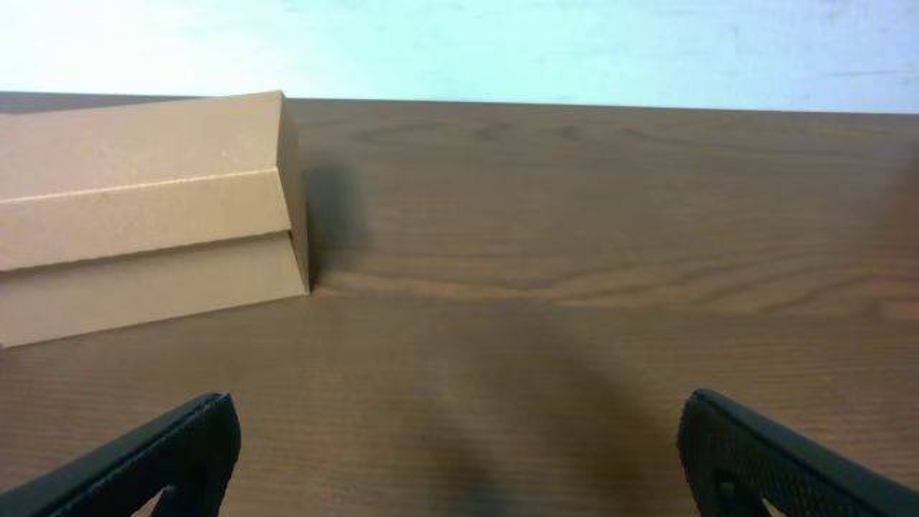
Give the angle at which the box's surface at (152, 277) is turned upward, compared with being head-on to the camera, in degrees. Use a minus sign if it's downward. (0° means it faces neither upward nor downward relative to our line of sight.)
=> -46
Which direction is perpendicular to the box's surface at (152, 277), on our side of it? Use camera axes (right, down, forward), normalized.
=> [0.26, 0.69, -0.68]
